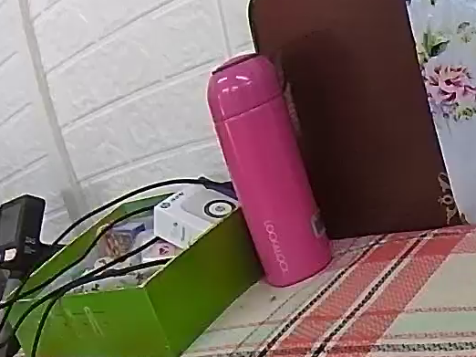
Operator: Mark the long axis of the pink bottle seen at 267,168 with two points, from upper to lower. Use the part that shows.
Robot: 237,56 and 304,280
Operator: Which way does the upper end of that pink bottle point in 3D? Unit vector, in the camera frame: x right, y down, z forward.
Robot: x=-0.35, y=-0.93, z=-0.14
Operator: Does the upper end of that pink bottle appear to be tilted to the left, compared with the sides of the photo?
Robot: yes
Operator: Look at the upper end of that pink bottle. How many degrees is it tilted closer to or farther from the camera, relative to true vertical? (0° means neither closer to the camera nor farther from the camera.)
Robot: 5 degrees farther from the camera
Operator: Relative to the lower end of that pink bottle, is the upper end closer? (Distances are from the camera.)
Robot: yes
